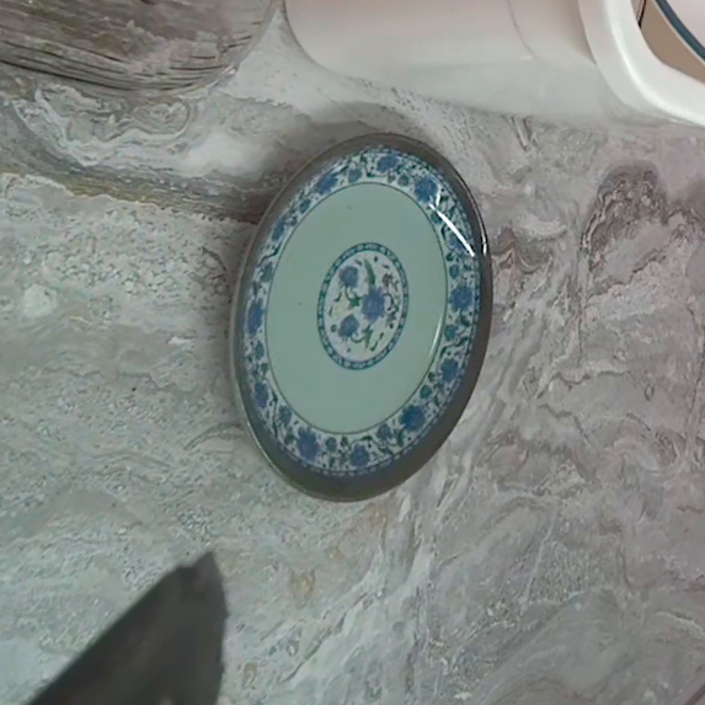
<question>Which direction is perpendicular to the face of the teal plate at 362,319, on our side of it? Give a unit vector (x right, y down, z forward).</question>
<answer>x=0.65, y=0.13, z=-0.75</answer>
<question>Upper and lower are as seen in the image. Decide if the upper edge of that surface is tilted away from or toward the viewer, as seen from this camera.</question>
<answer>Toward the viewer.</answer>
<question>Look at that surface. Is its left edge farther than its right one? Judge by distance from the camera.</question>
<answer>No.</answer>
